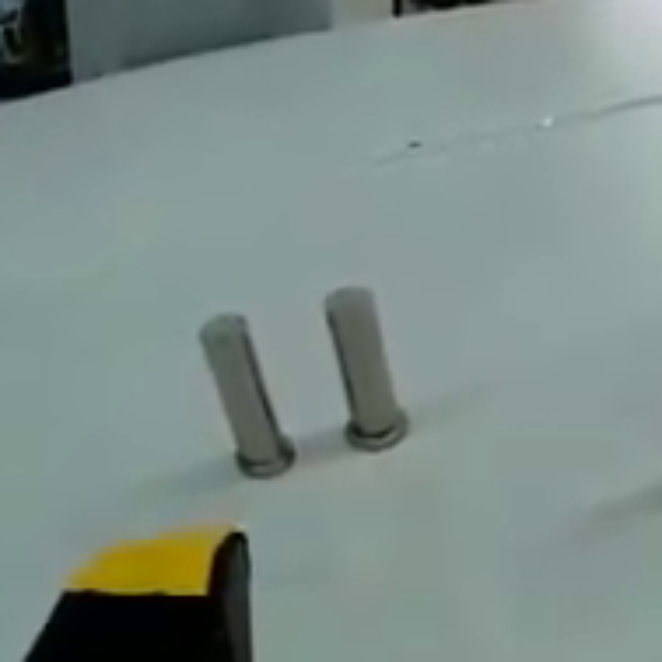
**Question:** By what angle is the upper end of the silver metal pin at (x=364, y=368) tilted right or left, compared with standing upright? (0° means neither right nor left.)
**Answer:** left by 1°

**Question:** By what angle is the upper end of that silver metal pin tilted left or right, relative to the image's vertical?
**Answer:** left by 13°

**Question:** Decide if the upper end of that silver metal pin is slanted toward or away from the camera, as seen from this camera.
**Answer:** toward the camera

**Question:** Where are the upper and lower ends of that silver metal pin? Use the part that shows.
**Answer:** (x=346, y=287) and (x=384, y=449)

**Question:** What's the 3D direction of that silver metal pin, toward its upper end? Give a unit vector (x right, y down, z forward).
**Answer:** (-0.19, -0.84, -0.51)

